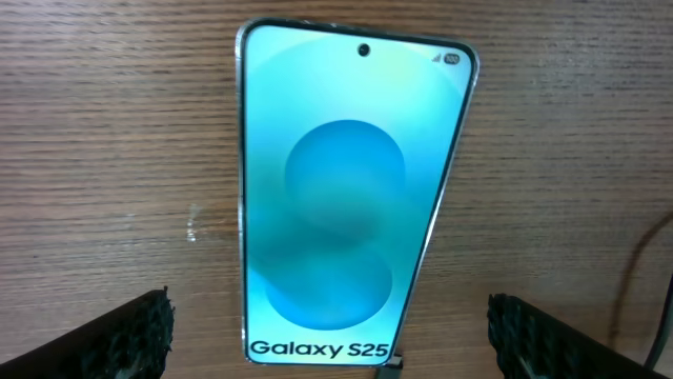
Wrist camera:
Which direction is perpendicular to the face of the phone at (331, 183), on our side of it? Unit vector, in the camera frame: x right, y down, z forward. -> x=0.06, y=0.47, z=-0.88
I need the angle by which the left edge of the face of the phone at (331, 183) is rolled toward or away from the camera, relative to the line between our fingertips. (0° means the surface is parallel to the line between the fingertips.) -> 4° toward the camera
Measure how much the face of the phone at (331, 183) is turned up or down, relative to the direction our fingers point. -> 2° down
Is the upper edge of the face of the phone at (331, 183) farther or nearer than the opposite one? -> nearer
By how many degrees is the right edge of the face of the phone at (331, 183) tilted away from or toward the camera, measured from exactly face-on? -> 3° away from the camera
